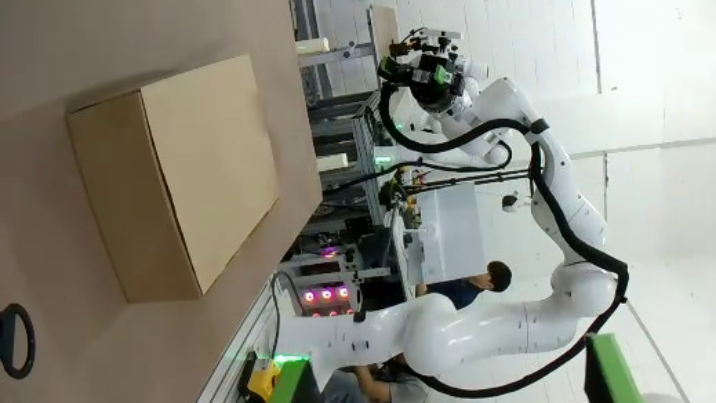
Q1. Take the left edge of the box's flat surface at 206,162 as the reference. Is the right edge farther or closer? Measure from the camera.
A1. farther

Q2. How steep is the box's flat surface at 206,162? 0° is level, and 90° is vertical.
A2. 0°

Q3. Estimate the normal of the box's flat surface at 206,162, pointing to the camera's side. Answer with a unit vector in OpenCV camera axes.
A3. x=0.97, y=-0.11, z=-0.21

